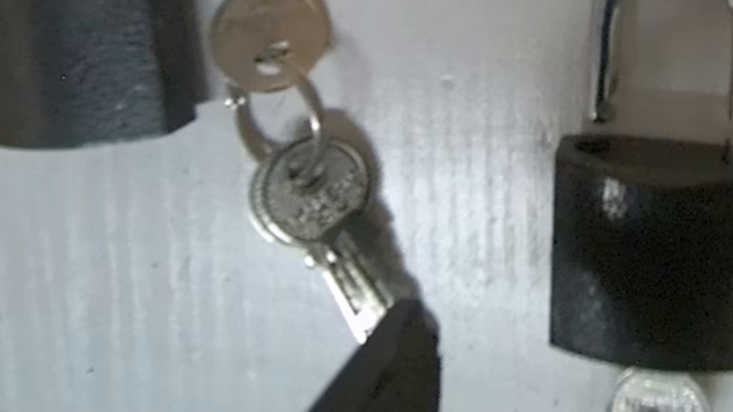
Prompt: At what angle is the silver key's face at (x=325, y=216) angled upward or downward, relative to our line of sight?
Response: 26 deg downward

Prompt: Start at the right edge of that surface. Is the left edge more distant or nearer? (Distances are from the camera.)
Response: More distant

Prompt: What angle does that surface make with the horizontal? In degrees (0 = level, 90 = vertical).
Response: 10 deg

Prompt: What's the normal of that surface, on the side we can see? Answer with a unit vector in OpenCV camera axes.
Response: [-0.26, 0.41, -0.87]

